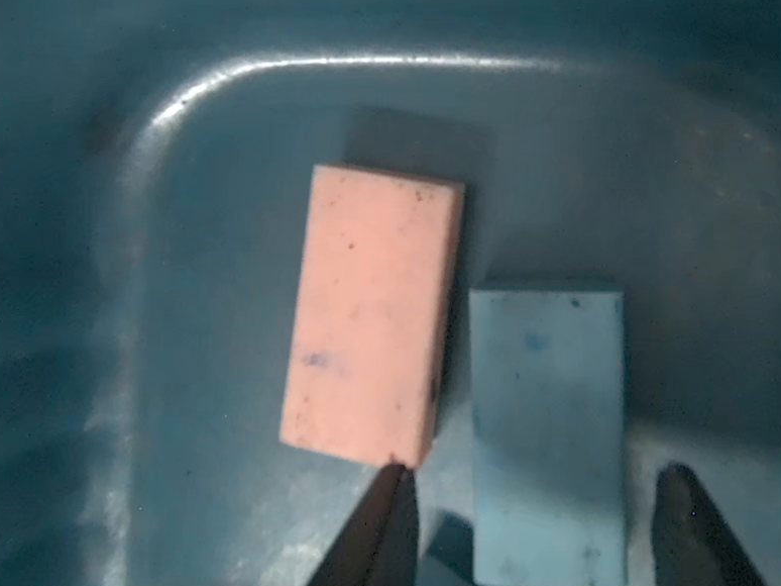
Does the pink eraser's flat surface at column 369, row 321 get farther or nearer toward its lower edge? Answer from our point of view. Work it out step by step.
Normal (right, down, forward): x=-0.29, y=0.21, z=-0.93
Result: Farther
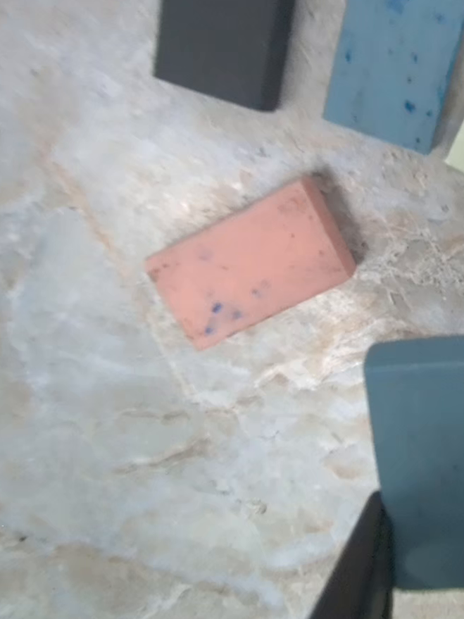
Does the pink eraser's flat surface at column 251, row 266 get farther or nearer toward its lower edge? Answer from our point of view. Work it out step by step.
Normal (right, down, forward): x=-0.42, y=0.37, z=-0.83
Result: Farther
